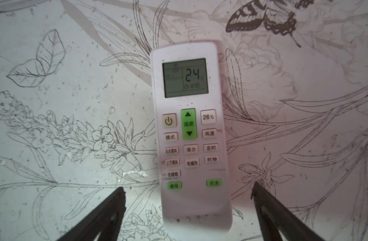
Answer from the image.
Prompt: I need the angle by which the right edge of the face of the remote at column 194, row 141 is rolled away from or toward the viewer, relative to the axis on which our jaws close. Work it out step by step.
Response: Normal (right, down, forward): [-0.10, 0.02, -1.00]
Line between the fingertips: [1.00, 0.00, -0.03]
Result: toward by 4°

